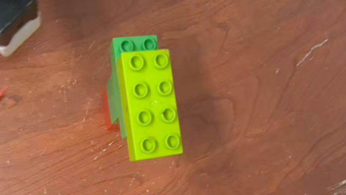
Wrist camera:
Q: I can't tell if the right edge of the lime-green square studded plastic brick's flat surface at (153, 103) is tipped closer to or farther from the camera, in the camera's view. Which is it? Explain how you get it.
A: Normal (right, down, forward): x=0.32, y=-0.23, z=-0.92
Result: Farther.
